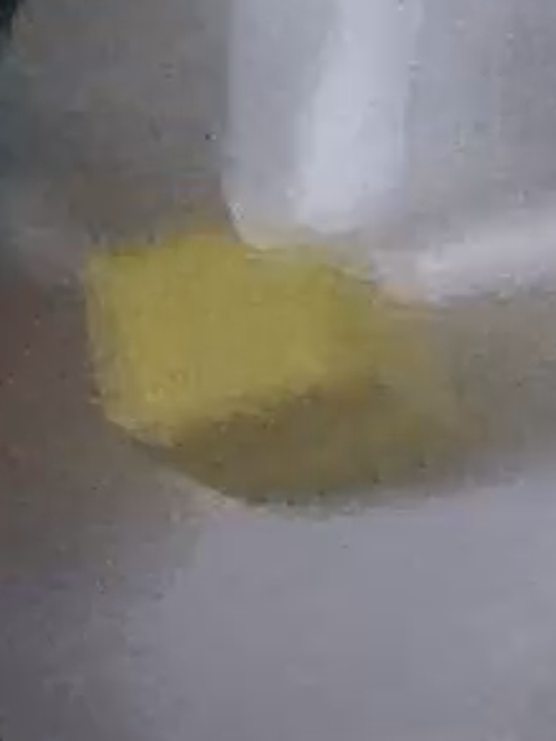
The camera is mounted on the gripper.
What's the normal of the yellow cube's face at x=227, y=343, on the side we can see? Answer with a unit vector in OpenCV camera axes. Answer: [-0.40, -0.32, -0.86]
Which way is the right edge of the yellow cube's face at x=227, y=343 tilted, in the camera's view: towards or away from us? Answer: towards
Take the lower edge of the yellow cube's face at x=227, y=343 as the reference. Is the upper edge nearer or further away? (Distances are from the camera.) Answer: further away
